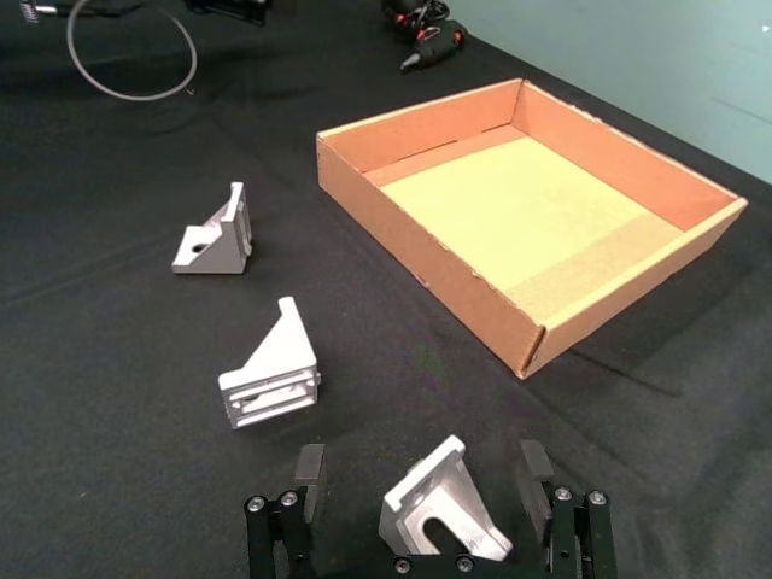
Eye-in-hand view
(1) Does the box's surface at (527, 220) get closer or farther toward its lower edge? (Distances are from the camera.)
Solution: closer
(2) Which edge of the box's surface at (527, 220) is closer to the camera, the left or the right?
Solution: left
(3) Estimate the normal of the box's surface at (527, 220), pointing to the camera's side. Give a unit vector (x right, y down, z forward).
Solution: [0.08, -0.68, -0.73]
